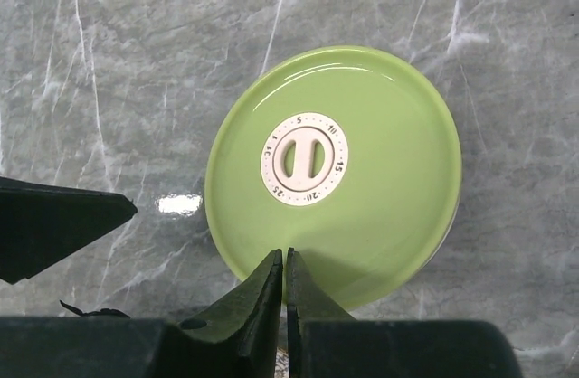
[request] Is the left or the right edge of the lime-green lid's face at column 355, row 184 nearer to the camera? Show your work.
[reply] Normal (right, down, forward): x=-0.34, y=-0.21, z=-0.91
Result: The right edge.
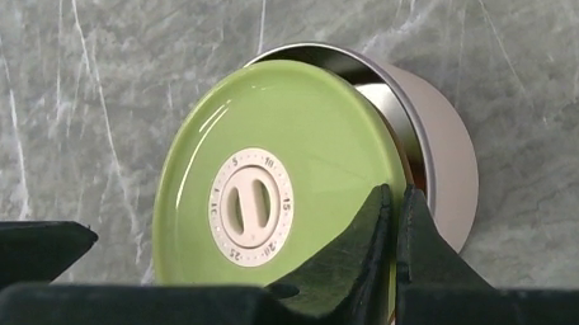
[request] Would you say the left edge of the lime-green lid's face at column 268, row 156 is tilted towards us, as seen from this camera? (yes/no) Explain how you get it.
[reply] Normal (right, down, forward): x=-0.68, y=-0.04, z=-0.73
Result: No.
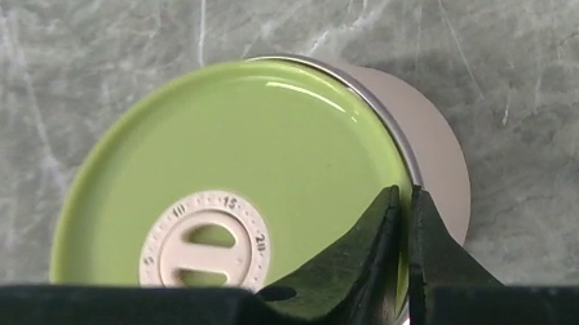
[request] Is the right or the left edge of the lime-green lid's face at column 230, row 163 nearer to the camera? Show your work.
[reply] Normal (right, down, forward): x=-0.44, y=-0.12, z=-0.89
Result: The right edge.
